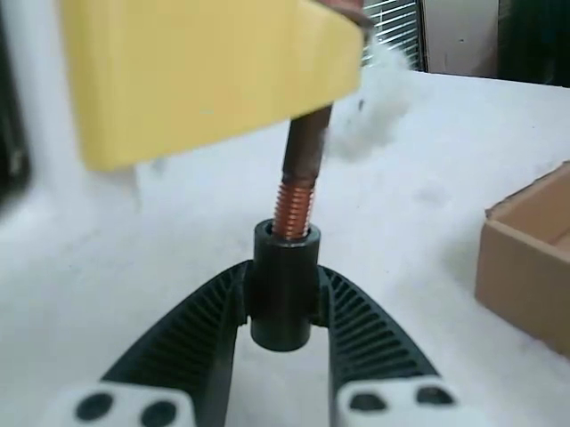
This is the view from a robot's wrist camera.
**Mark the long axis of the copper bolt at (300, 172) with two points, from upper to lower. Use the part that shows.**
(313, 102) and (287, 239)

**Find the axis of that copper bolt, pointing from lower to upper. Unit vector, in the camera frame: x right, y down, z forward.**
x=0.17, y=-0.91, z=-0.38

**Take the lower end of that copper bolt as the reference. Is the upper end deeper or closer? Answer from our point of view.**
closer

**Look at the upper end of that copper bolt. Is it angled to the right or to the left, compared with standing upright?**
right

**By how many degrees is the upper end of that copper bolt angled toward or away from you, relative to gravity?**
away by 11°

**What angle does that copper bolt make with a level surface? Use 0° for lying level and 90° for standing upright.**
69°

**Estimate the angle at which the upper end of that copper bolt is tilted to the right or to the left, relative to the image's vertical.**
right by 11°

